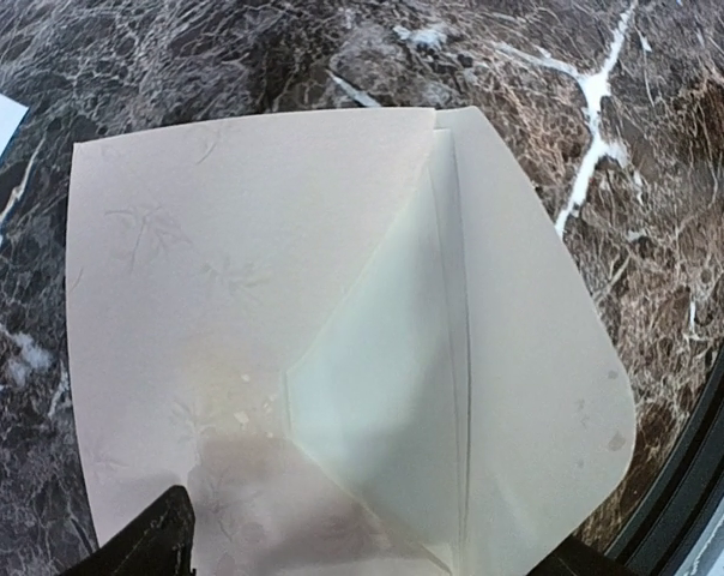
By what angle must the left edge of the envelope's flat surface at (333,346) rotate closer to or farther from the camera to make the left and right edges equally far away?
turn it farther from the camera by 3 deg
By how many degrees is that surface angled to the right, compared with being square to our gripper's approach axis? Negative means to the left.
4
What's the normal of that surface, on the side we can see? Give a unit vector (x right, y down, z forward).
(0.12, -0.11, -0.99)
